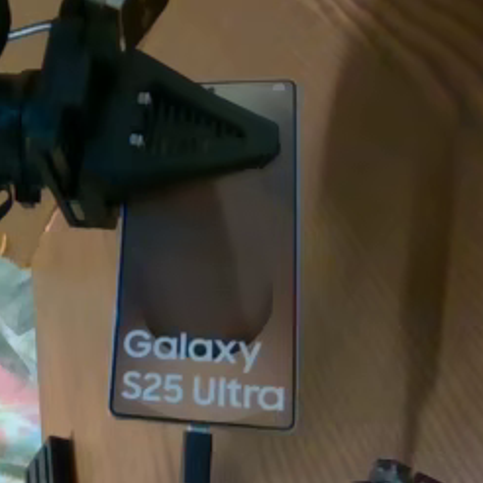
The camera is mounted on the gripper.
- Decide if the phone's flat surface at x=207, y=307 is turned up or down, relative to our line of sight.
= up
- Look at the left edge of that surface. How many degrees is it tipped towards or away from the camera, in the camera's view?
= towards by 1 degree
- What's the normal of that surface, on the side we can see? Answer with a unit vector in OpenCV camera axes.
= [0.05, -0.30, -0.95]
